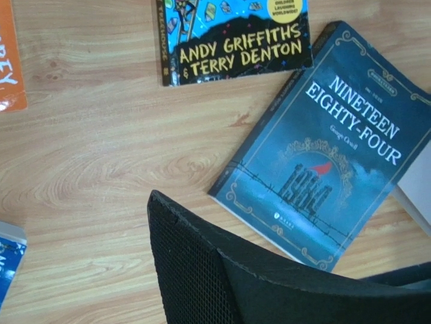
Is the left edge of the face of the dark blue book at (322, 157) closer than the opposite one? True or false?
True
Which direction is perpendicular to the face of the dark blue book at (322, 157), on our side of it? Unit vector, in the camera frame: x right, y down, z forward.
x=0.47, y=0.10, z=-0.88
